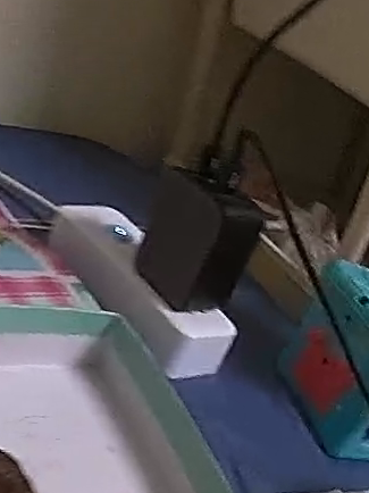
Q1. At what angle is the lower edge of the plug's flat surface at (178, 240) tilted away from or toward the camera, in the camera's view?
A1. away by 3°

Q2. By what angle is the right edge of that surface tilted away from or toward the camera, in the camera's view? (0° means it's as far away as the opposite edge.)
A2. toward by 39°

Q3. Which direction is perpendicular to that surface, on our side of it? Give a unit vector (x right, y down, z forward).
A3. (-0.63, 0.05, -0.78)

